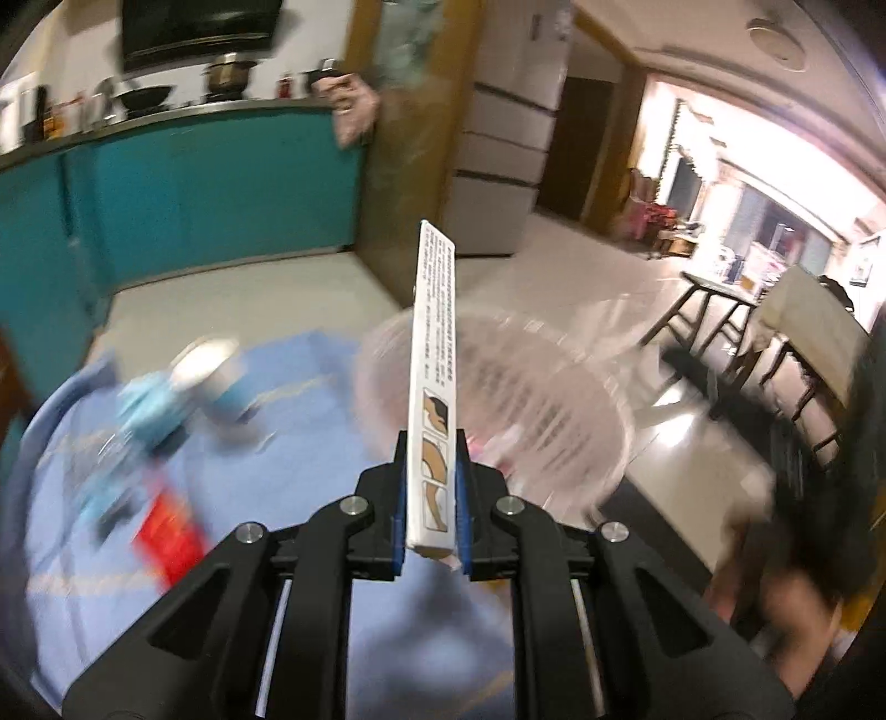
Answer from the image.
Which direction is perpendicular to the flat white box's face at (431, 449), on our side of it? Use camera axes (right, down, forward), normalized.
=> (0.73, -0.40, -0.55)
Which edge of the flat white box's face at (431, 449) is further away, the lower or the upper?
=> upper
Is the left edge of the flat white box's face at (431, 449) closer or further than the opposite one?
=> closer
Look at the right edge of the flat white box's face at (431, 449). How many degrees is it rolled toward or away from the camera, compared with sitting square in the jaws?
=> 45° away
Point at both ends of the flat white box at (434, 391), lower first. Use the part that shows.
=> (431, 560) and (436, 220)
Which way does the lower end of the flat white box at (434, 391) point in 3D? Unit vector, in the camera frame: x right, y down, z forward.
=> (0.00, 0.81, -0.59)
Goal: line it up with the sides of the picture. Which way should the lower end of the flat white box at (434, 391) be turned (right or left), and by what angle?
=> turn it 1° right
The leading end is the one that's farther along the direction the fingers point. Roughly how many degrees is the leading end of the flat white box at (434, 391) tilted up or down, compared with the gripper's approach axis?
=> 38° up
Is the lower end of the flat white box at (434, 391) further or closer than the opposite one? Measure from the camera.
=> closer
